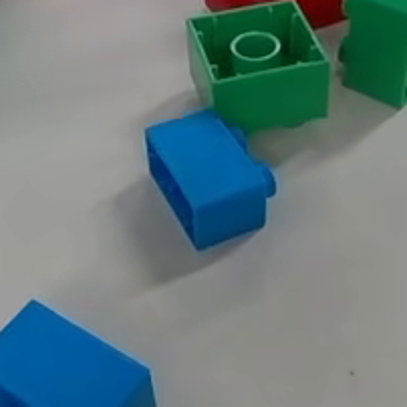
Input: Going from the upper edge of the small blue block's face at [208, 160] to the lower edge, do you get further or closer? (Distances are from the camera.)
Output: Closer.
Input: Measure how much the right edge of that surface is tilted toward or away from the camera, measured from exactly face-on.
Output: 5° toward.
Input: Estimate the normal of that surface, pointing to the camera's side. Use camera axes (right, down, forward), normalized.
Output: (-0.06, -0.67, -0.74)
